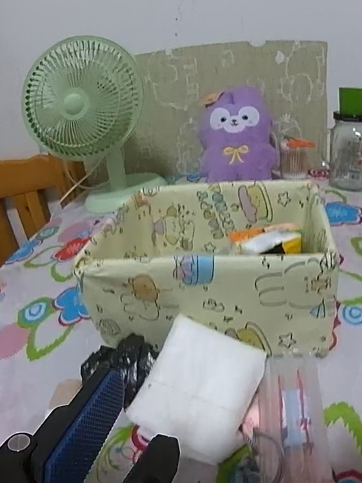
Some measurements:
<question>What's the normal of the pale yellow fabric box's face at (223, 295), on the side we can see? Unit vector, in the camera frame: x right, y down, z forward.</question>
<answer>x=-0.21, y=0.49, z=-0.85</answer>
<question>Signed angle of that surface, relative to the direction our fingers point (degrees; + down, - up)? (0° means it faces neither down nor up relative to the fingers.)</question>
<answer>21</answer>
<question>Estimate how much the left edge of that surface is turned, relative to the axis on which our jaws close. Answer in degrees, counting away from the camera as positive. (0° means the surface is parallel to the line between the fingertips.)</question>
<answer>1</answer>
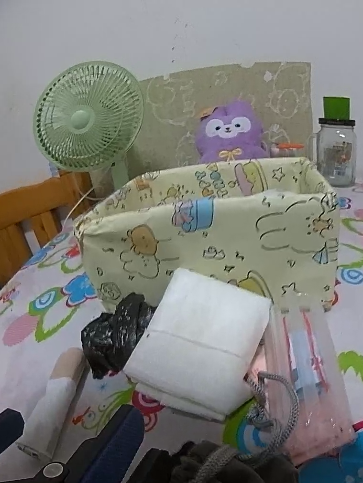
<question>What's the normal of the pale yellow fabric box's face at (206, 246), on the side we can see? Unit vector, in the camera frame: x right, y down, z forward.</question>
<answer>x=-0.19, y=0.44, z=-0.88</answer>
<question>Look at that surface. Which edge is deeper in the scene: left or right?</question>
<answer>Left</answer>
